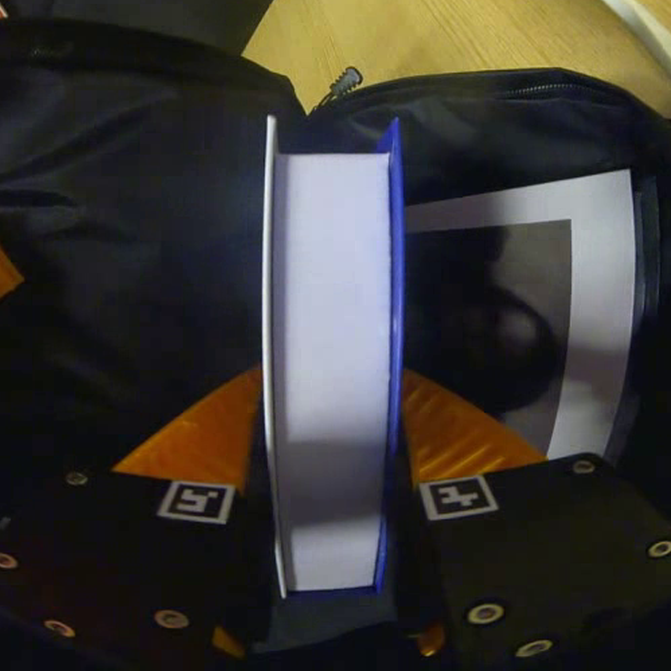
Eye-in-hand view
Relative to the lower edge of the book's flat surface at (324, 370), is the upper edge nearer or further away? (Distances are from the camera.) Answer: Nearer.
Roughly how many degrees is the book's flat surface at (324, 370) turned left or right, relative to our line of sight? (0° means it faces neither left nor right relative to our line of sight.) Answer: 2° right.
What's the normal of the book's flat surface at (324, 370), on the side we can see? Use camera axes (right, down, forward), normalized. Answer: [0.06, 0.12, -0.99]
